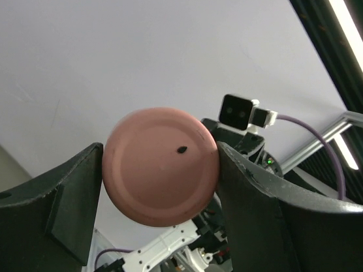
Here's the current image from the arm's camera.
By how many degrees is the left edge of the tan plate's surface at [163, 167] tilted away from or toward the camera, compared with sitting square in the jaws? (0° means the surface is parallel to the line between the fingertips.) Toward by 2 degrees.
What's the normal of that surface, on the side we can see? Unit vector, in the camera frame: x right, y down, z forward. [0.10, -0.01, -0.99]
